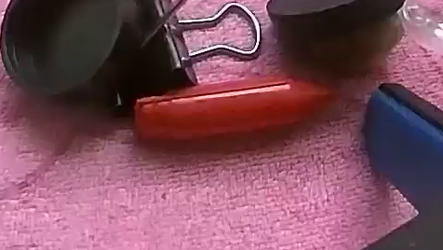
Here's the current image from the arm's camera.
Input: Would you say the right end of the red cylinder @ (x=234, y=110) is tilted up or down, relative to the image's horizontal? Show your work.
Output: Ends: right (x=335, y=94); left (x=133, y=123)
Result: Up
